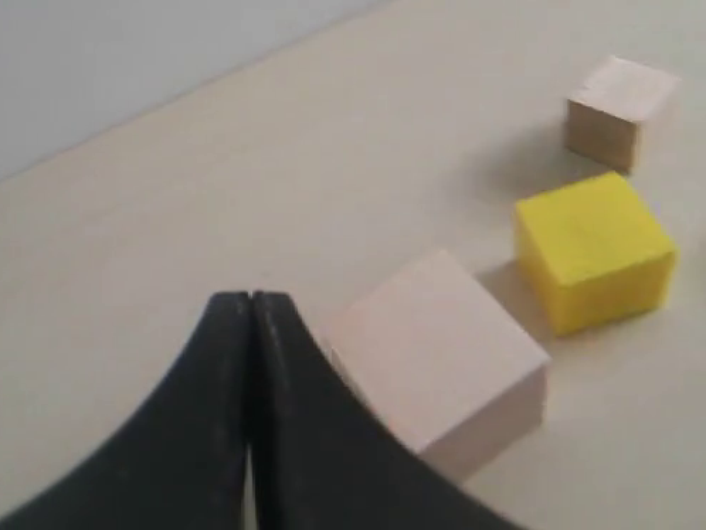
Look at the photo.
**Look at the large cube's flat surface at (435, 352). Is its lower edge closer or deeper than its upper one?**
closer

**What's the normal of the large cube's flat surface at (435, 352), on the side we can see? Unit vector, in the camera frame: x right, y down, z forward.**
[-0.18, -0.55, -0.82]

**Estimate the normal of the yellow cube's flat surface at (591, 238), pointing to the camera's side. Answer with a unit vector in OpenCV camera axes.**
[-0.20, -0.56, -0.80]

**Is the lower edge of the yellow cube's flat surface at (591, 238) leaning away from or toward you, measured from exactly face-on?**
toward

